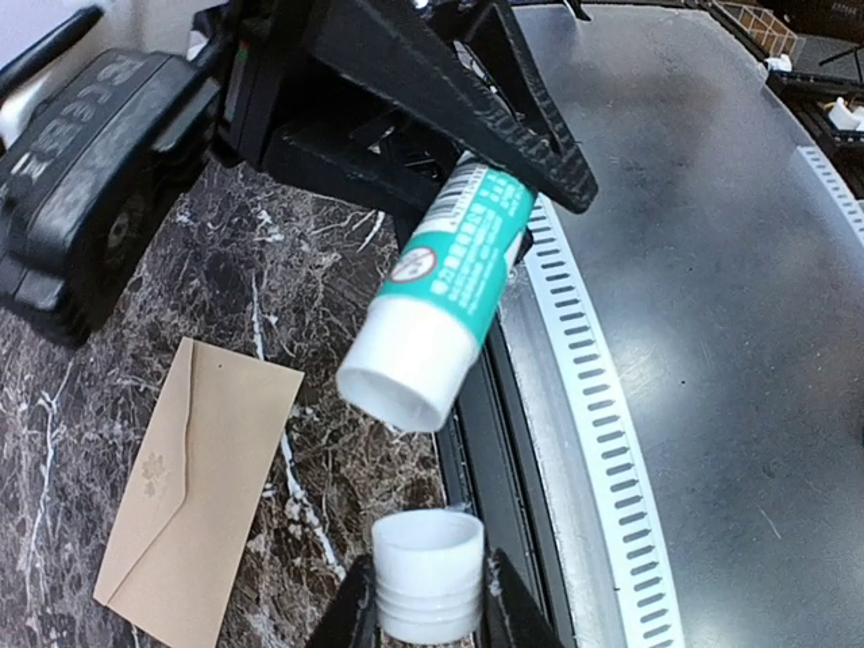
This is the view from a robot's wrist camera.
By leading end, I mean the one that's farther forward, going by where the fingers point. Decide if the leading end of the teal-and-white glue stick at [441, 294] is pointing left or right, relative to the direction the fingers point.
Right
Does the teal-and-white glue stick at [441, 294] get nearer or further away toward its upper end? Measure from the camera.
Further away
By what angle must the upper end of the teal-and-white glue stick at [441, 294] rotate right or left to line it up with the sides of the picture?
Turn it 25 degrees left
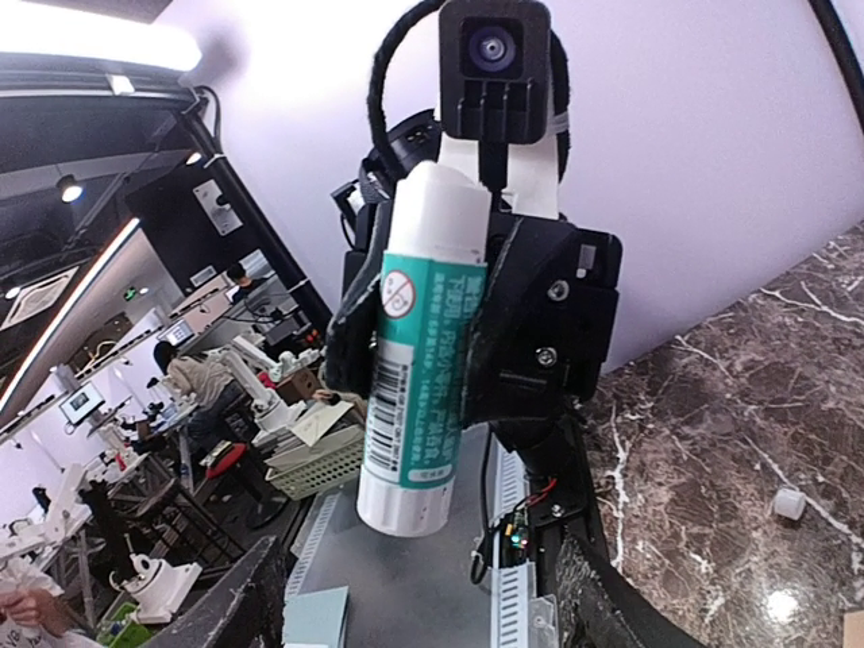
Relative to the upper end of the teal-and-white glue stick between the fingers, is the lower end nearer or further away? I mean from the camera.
Further away
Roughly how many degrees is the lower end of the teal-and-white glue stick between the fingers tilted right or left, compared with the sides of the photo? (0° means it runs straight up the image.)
6 degrees left
